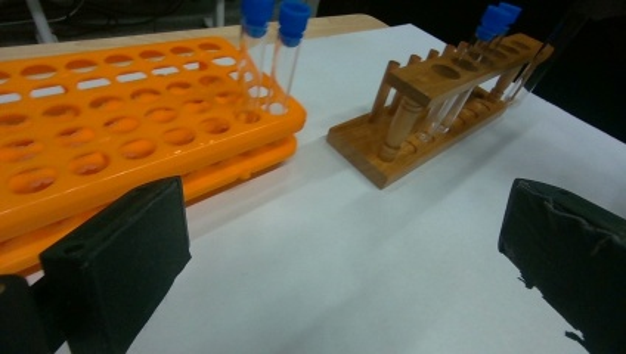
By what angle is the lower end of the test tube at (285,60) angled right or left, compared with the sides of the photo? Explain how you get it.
Ends: lower (275,114); upper (297,0)
Result: 11° left.
